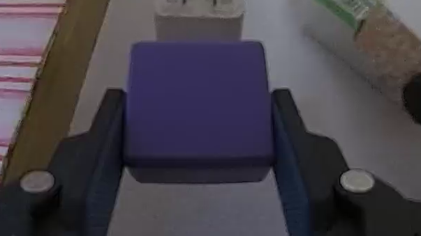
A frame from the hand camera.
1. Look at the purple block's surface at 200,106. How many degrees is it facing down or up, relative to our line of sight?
24° up
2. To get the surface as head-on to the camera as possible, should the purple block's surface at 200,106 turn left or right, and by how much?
turn it 1° left
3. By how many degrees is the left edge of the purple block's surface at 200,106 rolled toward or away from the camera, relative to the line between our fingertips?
0°
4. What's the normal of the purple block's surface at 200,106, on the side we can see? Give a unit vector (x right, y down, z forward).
(0.04, -0.38, -0.93)
